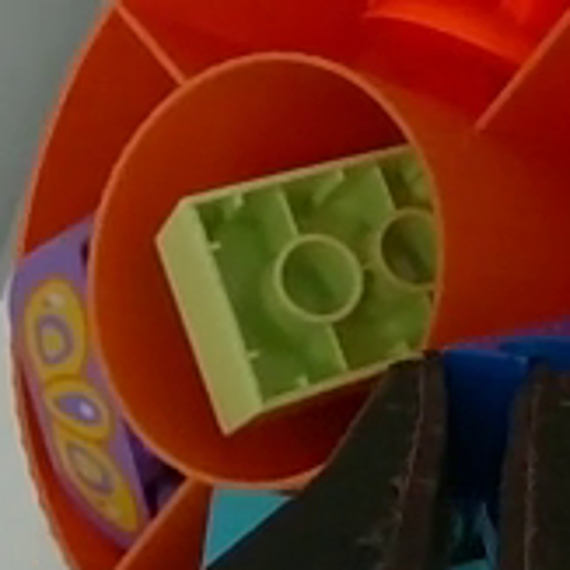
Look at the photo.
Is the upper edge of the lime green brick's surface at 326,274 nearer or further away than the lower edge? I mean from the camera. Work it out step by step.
Normal (right, down, forward): [0.24, -0.22, -0.95]
Result: Further away
